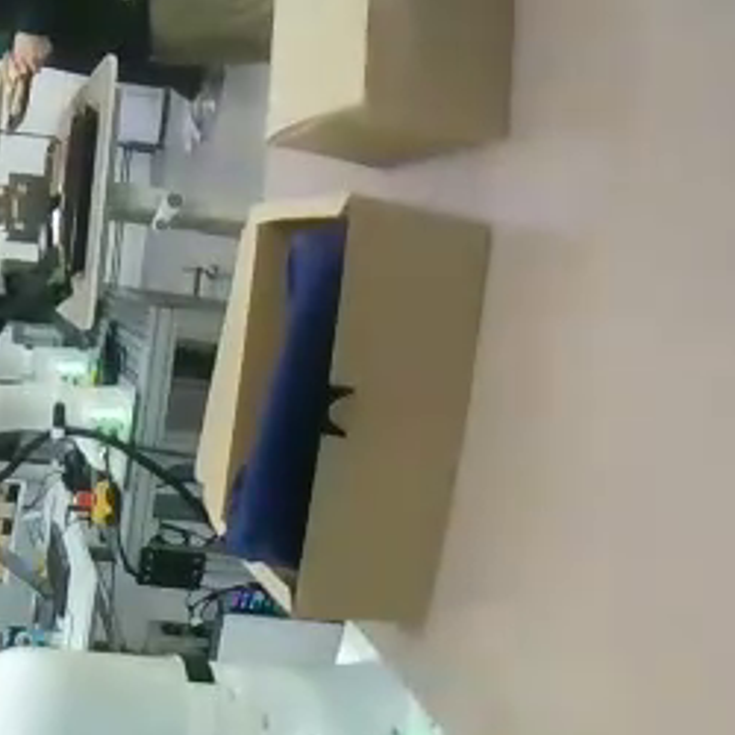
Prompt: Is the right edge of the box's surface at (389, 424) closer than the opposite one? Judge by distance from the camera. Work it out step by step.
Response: Normal (right, down, forward): (0.34, 0.11, -0.93)
Result: no

